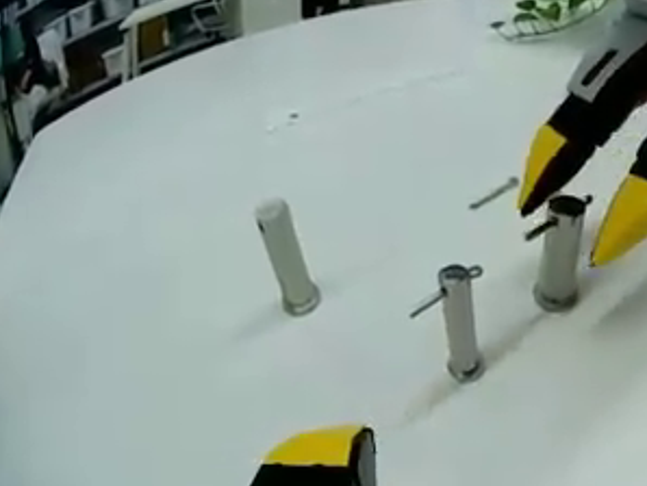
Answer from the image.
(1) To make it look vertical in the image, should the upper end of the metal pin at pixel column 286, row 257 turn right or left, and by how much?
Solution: Turn it 18° right
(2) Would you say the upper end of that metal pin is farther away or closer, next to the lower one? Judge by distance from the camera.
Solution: Closer
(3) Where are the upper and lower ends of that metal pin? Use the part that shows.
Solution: column 269, row 200 and column 306, row 313
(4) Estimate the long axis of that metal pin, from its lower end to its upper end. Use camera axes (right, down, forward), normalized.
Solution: [-0.22, -0.79, -0.57]
